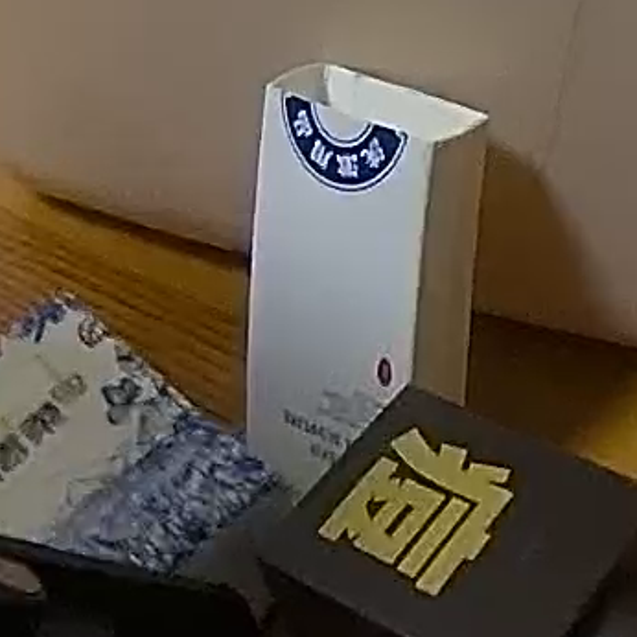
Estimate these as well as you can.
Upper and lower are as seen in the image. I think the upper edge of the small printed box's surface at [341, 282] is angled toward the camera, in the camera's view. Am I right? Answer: Yes.
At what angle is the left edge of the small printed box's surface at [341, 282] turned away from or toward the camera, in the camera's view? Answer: Away from the camera by 39°.
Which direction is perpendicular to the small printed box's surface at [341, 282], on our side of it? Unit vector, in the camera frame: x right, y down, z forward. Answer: [-0.63, 0.22, -0.74]
